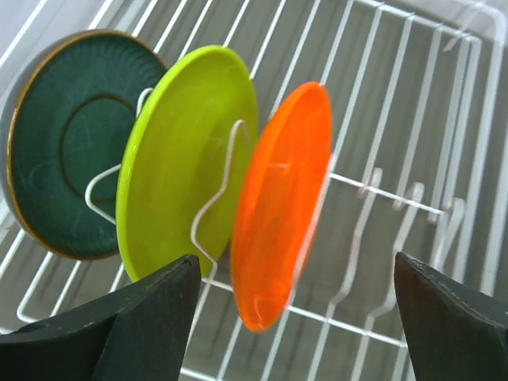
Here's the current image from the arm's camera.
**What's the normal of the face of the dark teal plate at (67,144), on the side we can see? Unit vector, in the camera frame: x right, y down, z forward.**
(0.86, 0.16, -0.49)

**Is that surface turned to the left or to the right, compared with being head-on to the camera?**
To the right.

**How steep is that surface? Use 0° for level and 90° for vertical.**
64 degrees.

